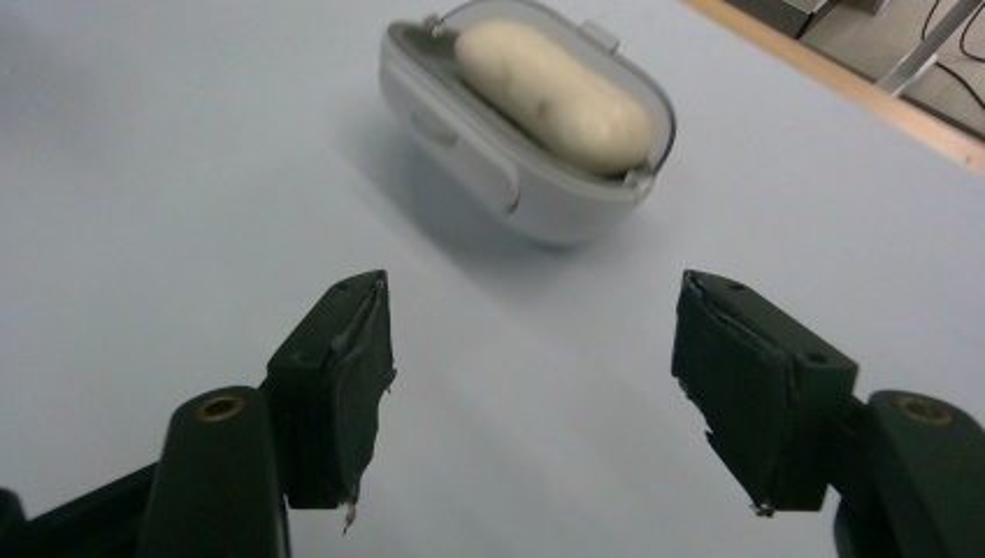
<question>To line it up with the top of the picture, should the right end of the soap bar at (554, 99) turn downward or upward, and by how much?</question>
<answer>Turn it 38 degrees up</answer>
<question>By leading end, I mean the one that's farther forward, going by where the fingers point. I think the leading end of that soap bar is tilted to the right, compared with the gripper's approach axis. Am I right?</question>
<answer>Nope</answer>
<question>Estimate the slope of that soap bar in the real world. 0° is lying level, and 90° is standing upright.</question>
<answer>2 degrees</answer>
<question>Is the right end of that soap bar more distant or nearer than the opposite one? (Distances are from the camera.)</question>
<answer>Nearer</answer>
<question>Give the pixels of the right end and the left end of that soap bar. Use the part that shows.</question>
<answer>(640, 166) and (463, 29)</answer>
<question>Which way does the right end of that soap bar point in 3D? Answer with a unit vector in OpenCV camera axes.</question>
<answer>[0.68, 0.67, -0.30]</answer>
